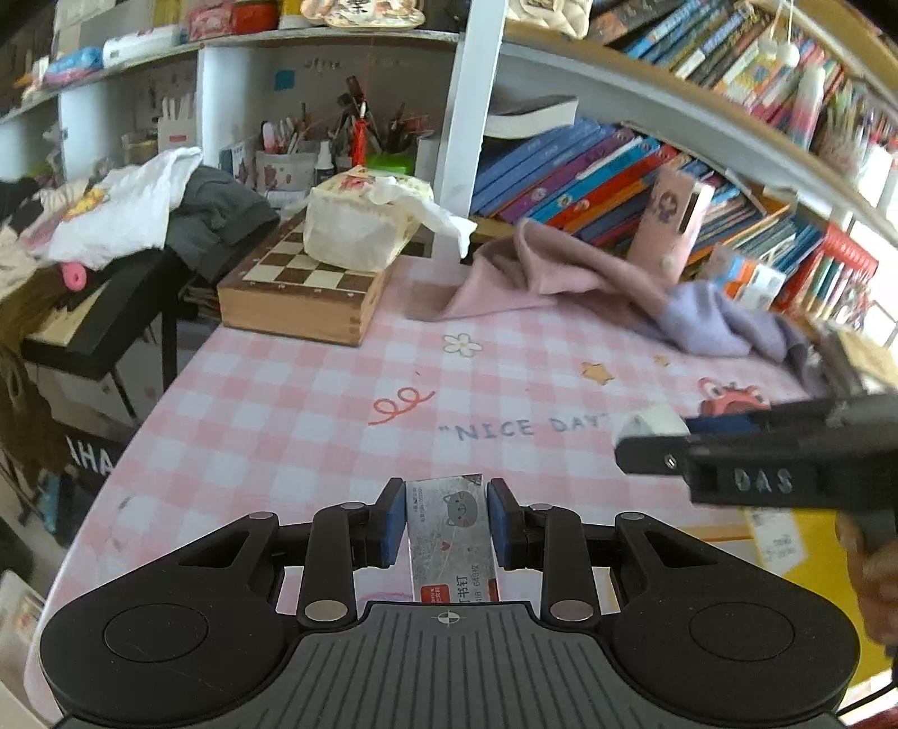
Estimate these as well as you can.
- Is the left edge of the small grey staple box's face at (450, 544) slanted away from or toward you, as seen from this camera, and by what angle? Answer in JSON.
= {"direction": "away", "degrees": 1}
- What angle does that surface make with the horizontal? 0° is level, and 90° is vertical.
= 24 degrees
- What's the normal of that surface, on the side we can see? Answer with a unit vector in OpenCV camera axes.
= [-0.02, -0.48, -0.87]
